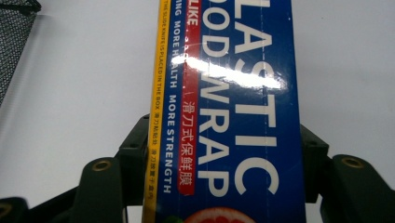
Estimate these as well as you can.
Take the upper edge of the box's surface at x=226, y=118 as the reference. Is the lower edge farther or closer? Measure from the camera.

Closer

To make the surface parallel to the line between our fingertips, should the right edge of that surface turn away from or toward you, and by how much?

0 degrees

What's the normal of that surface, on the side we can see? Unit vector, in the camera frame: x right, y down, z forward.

[0.01, -0.23, -0.97]

